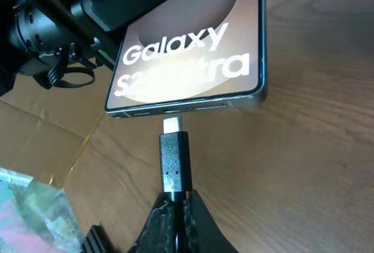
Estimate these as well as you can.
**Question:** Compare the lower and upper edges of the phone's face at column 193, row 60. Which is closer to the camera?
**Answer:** lower

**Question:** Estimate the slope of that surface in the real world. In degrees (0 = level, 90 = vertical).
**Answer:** 16 degrees

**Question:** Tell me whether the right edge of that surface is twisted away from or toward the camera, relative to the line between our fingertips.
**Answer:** toward

